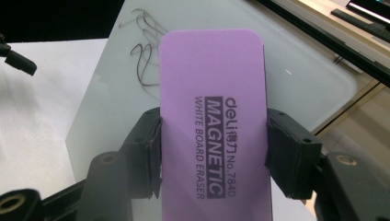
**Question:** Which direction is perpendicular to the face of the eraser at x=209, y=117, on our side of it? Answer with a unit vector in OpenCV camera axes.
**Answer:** x=-0.09, y=-0.07, z=-0.99

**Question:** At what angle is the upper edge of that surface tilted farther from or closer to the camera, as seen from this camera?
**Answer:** 2 deg farther

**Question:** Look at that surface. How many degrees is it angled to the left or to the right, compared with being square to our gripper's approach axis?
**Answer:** 6 deg left

